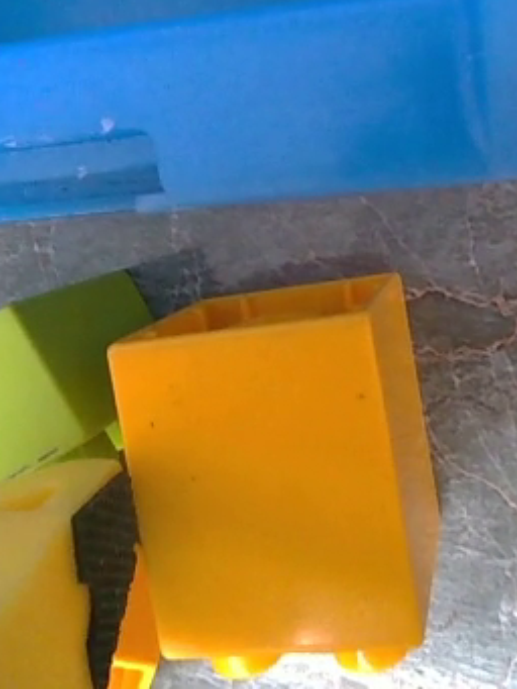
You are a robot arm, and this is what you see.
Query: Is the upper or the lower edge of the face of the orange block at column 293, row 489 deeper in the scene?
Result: lower
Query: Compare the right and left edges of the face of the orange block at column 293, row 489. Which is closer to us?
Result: right
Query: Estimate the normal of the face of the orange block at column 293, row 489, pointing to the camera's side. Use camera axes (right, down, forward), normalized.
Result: [-0.24, 0.21, -0.95]
